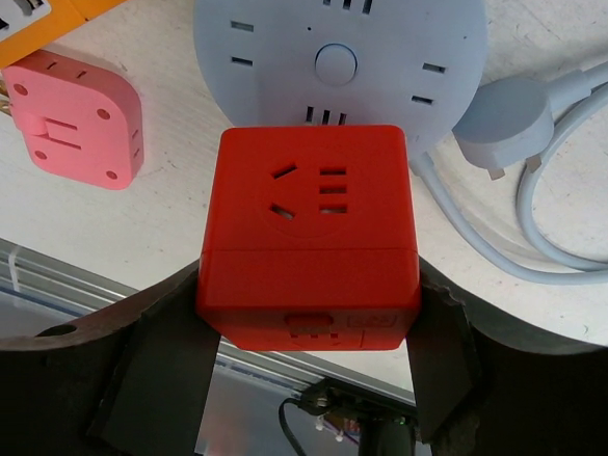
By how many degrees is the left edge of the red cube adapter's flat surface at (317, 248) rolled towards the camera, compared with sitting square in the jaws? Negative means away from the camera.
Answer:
-1
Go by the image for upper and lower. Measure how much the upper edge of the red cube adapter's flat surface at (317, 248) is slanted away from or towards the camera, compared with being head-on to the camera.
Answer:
Away by 23°
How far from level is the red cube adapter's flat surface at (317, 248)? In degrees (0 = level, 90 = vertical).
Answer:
74°
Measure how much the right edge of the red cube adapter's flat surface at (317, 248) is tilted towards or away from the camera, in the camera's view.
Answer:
Towards by 3°
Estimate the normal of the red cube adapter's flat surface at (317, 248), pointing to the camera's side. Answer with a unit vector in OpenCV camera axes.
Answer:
(-0.08, -0.43, -0.90)
